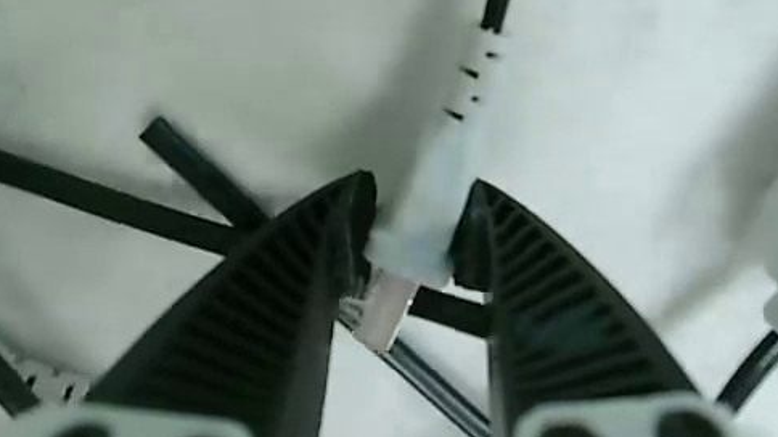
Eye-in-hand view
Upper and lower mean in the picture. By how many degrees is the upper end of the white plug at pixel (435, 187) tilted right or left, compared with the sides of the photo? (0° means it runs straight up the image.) right by 21°
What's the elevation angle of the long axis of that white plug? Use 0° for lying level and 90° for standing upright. 15°
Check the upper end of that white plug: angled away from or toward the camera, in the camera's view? toward the camera
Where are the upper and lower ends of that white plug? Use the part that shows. (495, 33) and (372, 348)
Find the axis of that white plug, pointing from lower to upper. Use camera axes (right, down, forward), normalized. (0.35, -0.90, -0.26)
